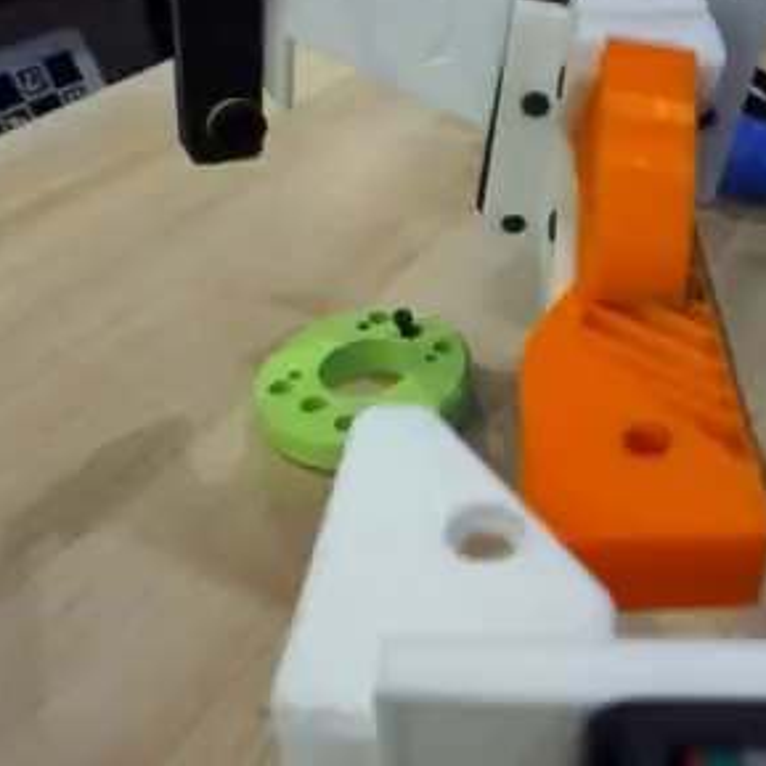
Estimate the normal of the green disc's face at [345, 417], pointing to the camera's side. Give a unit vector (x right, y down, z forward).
(-0.14, -0.75, -0.64)

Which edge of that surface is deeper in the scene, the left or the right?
Left

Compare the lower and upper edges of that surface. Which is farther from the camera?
Upper

